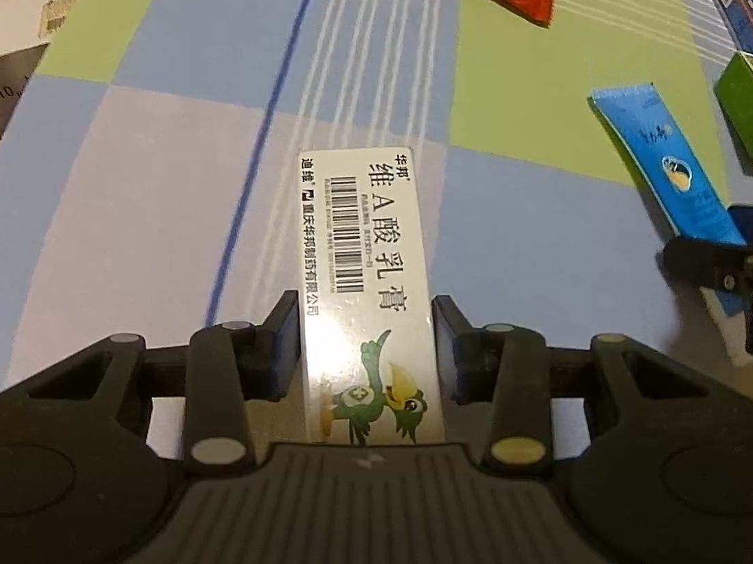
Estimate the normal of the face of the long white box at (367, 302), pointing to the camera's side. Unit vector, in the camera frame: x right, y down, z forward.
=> x=0.03, y=-0.27, z=-0.96
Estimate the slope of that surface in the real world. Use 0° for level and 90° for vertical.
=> 6 degrees.
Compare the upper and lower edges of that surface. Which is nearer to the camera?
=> Lower.
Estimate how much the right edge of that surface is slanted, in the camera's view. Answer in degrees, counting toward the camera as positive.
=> -1
